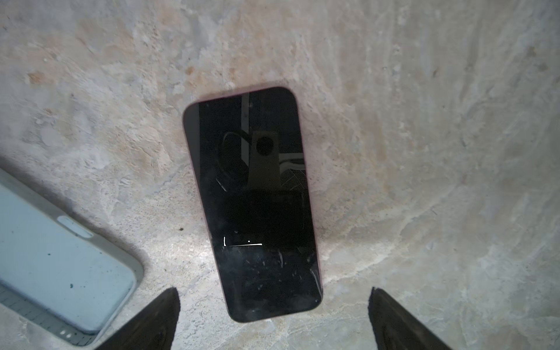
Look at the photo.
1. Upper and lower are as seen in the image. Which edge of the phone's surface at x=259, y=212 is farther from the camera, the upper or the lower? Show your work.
Normal (right, down, forward): [0.07, 0.14, -0.99]
Result: Lower.
